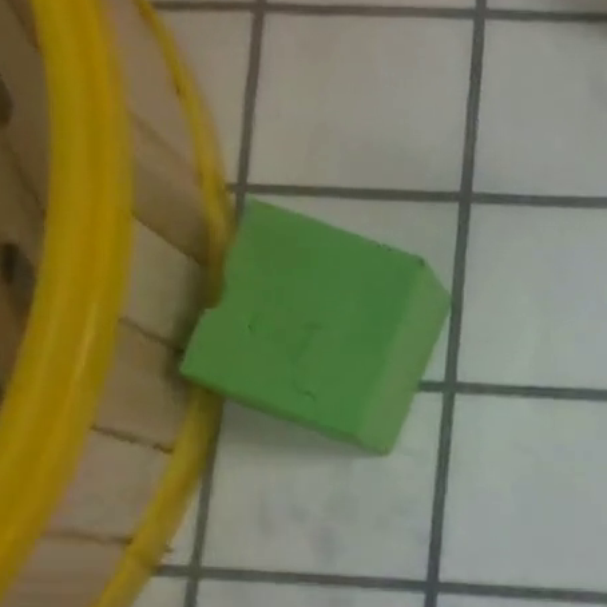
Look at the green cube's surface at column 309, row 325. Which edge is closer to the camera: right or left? right
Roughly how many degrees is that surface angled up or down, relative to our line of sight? up by 17°
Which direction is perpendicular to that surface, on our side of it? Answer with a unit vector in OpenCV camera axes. [-0.22, -0.30, -0.93]
